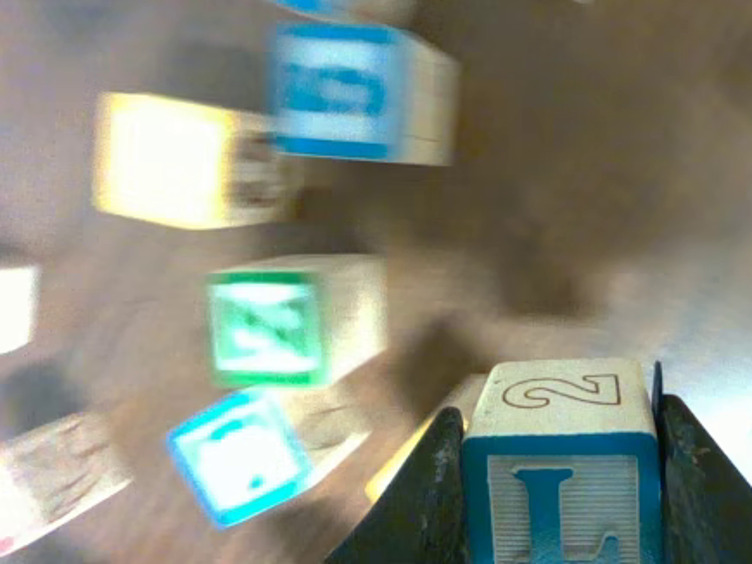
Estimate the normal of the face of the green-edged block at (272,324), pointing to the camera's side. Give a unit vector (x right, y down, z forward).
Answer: x=-0.43, y=0.18, z=-0.89
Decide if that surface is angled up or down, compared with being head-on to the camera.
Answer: down
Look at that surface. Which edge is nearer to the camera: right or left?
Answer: right
